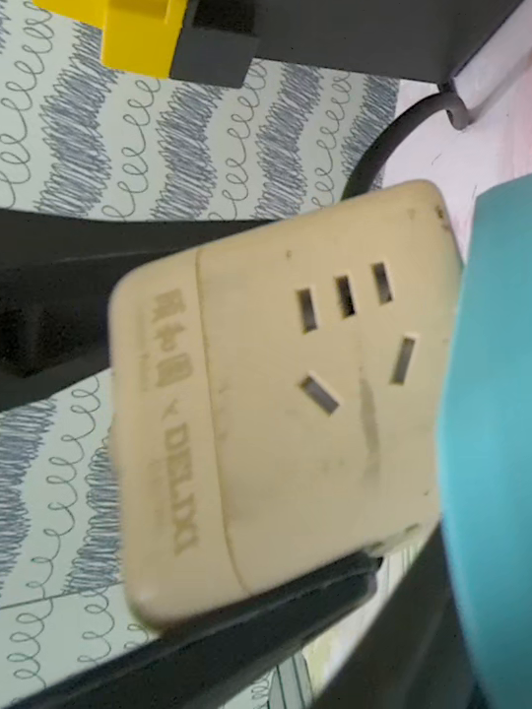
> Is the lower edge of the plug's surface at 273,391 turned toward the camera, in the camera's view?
Yes
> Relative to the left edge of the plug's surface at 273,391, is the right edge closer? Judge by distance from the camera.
Yes
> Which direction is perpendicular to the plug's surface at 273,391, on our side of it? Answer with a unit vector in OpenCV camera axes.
x=-0.29, y=-0.26, z=-0.92
